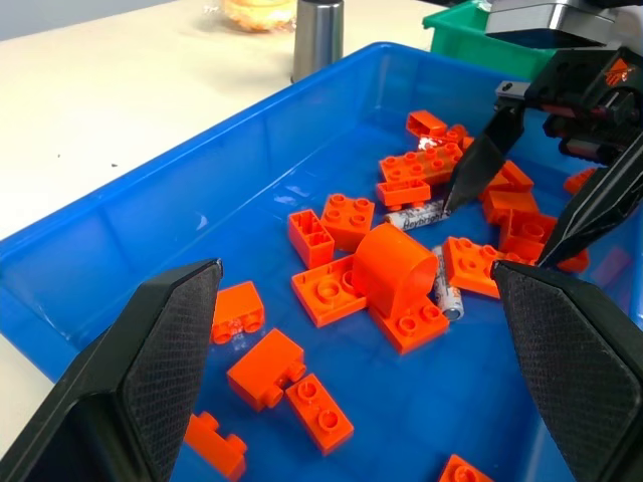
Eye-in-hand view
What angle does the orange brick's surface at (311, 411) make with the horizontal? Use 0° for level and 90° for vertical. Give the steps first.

Normal (right, down, forward): x=0.05, y=-0.72, z=-0.69
Up: x=0.05, y=-0.71, z=-0.70
Result: 0 degrees

